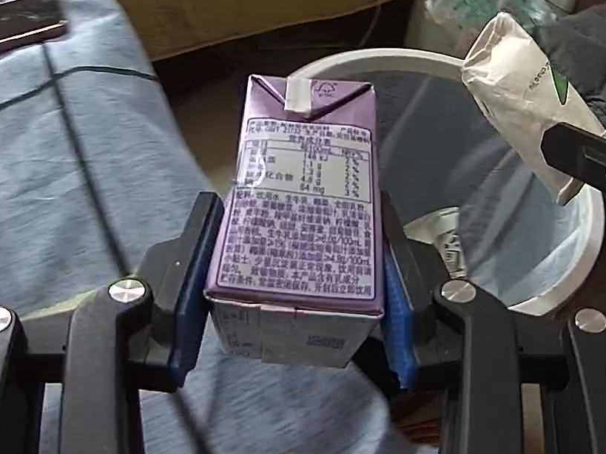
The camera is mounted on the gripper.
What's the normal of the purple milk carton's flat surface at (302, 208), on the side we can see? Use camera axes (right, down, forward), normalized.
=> [0.09, -0.47, -0.88]
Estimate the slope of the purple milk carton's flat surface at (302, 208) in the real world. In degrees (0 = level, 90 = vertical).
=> 6 degrees.
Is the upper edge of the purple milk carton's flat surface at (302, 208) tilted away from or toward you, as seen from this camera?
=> Away from me.
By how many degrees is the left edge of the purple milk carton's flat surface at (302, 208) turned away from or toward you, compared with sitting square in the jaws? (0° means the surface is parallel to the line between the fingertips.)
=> Toward me by 3 degrees.
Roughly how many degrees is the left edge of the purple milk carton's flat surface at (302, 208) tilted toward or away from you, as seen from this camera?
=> Toward me by 6 degrees.
